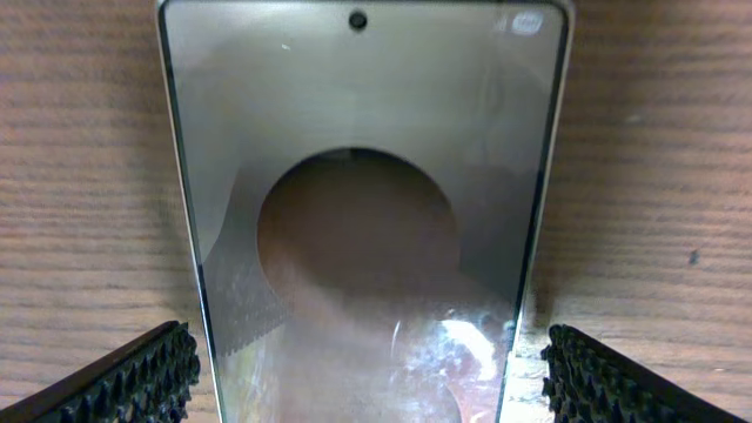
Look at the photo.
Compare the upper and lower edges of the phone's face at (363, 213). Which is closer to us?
upper
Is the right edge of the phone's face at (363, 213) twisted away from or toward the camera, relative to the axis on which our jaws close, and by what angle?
2 degrees toward
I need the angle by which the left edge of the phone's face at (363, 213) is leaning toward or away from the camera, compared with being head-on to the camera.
5 degrees away
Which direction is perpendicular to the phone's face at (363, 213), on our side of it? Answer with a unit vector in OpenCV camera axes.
x=-0.05, y=0.38, z=-0.92
